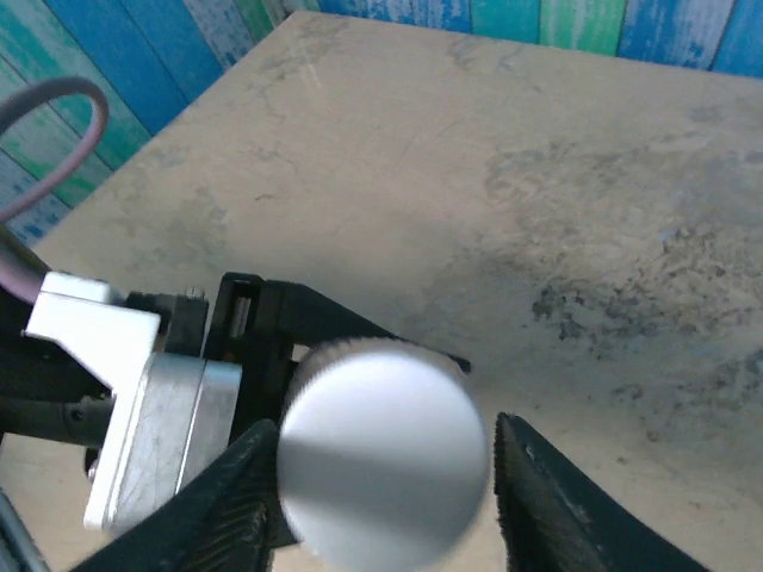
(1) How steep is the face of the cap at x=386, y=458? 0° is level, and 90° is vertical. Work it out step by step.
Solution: Normal (right, down, forward): (0.05, -0.06, -1.00)
Up: (-0.25, -0.52, -0.81)
Result: 34°.
